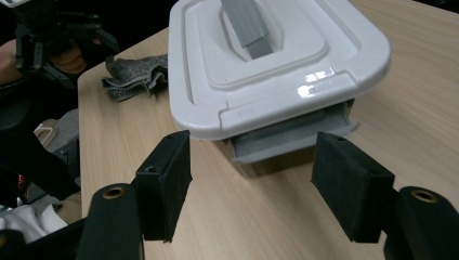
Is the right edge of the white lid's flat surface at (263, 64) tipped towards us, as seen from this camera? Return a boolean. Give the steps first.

Normal (right, down, forward): [-0.29, -0.57, -0.77]
Result: True

